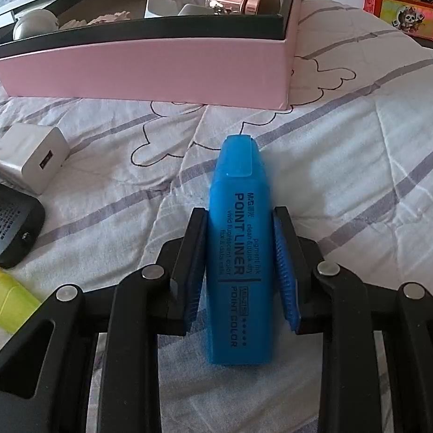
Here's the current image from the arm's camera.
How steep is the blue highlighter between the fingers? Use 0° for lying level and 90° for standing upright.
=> 5 deg
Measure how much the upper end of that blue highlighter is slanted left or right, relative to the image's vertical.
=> 1 deg right
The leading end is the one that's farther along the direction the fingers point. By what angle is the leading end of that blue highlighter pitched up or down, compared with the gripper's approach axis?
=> 36 deg up
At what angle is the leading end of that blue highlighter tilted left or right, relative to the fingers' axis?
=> 1 deg right
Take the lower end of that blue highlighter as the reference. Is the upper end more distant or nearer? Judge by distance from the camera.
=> more distant
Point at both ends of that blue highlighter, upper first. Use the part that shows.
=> column 242, row 133 and column 238, row 366
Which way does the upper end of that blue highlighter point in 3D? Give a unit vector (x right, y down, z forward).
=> x=0.06, y=-0.90, z=0.43
